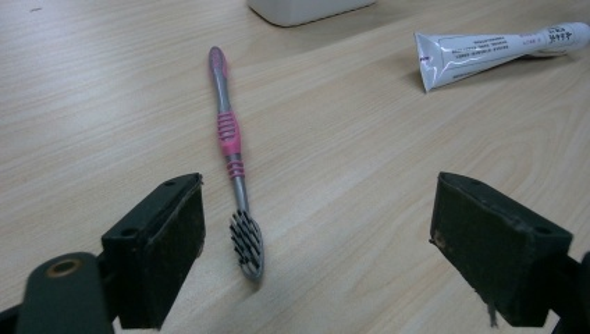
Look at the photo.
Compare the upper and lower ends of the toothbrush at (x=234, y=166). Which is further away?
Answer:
upper
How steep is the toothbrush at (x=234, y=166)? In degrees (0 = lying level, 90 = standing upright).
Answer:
2°
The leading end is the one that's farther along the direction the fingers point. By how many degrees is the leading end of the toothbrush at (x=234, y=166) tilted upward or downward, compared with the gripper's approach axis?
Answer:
up by 38°
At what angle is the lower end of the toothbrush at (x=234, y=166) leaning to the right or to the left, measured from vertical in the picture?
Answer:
right by 10°
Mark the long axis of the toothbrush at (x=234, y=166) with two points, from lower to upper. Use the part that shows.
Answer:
(x=254, y=282) and (x=214, y=46)
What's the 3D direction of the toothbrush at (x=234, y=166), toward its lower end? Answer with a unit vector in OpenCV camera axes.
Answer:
(0.25, 0.80, -0.54)
